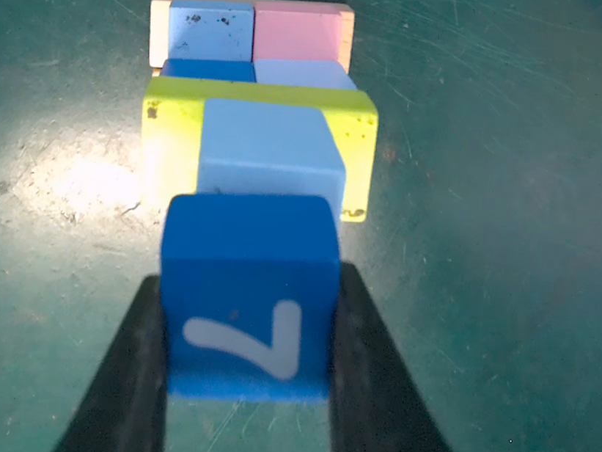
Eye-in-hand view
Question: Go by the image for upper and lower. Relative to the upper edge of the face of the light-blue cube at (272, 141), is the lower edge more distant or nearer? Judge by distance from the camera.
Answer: nearer

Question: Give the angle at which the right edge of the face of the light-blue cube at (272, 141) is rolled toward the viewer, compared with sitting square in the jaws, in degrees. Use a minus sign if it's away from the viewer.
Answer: -3

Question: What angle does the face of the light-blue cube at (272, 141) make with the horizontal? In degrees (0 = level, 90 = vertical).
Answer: 83°

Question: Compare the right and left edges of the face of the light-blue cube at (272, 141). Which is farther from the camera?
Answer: right

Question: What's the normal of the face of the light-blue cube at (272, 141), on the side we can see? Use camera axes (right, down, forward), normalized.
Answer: [0.13, -0.76, -0.64]

